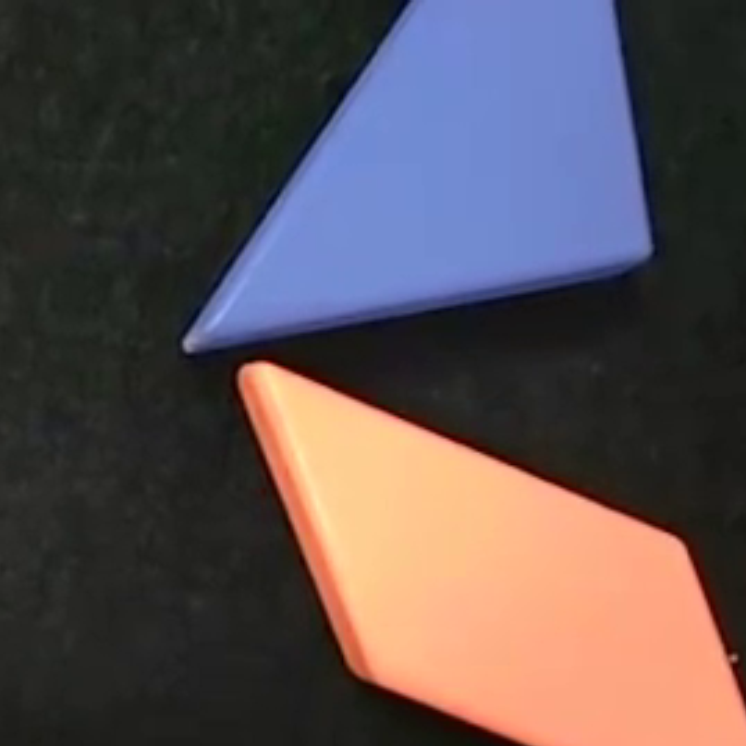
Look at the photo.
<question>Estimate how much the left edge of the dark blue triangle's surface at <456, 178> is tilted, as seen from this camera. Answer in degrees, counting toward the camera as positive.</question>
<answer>22</answer>
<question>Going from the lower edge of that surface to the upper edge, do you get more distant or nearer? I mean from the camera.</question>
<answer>More distant</answer>
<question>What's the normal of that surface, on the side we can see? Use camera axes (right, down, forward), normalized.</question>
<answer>[0.31, -0.15, -0.94]</answer>
